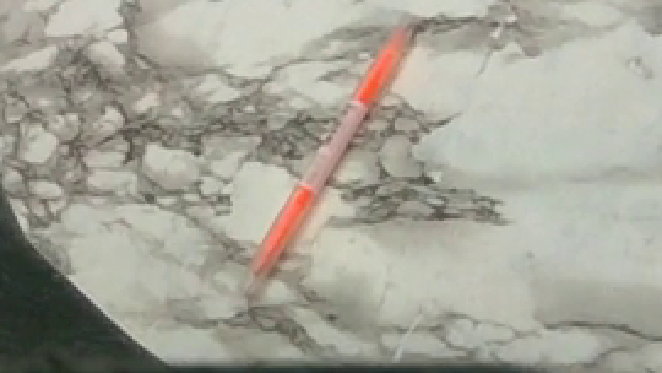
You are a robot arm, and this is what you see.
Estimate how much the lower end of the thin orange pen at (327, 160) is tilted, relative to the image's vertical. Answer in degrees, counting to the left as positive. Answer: 32
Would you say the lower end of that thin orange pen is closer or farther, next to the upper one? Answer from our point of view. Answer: Closer.
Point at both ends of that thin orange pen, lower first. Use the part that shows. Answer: (246, 291) and (409, 26)
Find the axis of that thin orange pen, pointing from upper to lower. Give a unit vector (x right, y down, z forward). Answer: (-0.48, 0.81, -0.33)
